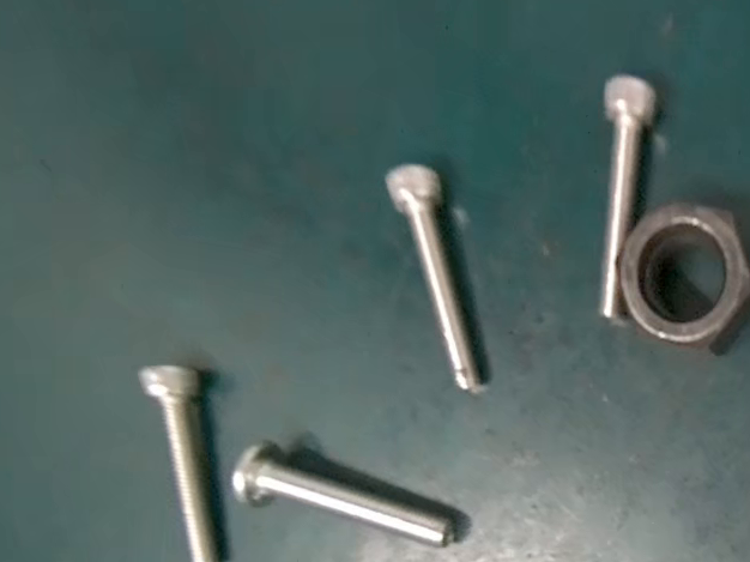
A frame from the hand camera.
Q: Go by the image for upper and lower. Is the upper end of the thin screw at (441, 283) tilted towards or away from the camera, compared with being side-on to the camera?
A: Away.
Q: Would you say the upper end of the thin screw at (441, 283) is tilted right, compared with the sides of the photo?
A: No.
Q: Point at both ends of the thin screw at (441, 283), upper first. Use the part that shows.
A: (410, 164) and (470, 392)
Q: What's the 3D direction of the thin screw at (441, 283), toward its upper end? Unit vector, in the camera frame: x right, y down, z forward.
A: [-0.21, -0.95, 0.25]
